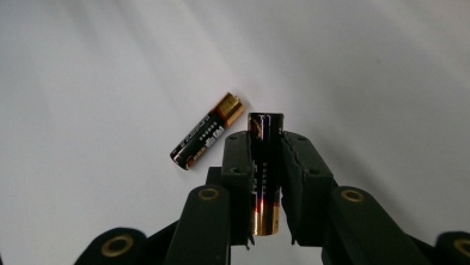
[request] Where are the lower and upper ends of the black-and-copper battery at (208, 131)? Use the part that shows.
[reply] (177, 164) and (238, 98)
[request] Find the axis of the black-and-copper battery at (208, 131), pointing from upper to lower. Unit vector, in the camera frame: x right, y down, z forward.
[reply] [-0.68, 0.73, -0.04]
